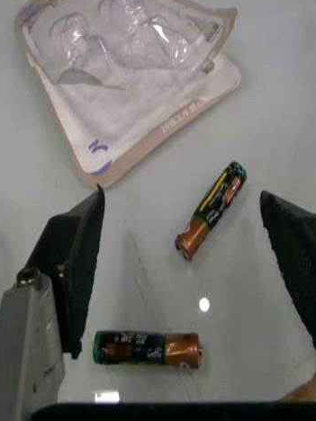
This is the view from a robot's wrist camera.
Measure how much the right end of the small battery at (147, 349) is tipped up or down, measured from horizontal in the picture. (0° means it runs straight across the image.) 2° down.
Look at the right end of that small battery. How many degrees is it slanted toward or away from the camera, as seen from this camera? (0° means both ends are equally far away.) 12° toward the camera.
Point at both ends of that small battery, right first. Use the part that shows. (201, 350) and (93, 346)
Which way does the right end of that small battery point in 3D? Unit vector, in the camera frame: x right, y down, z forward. (0.98, -0.04, -0.17)
